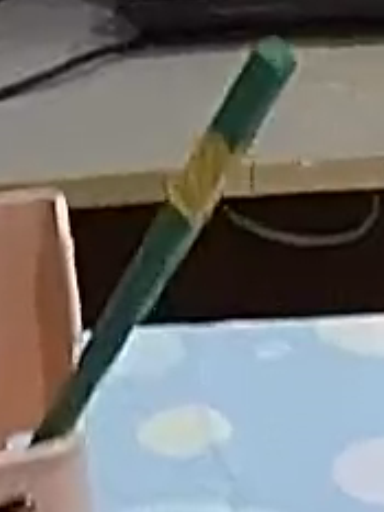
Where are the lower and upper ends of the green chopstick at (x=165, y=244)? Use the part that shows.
(x=44, y=447) and (x=284, y=41)
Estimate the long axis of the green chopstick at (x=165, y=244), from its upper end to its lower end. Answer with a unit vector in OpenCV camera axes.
[-0.41, 0.67, 0.62]
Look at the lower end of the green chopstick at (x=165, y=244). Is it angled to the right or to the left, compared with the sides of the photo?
To the left.
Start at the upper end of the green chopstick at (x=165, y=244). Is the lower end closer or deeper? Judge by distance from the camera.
Deeper.
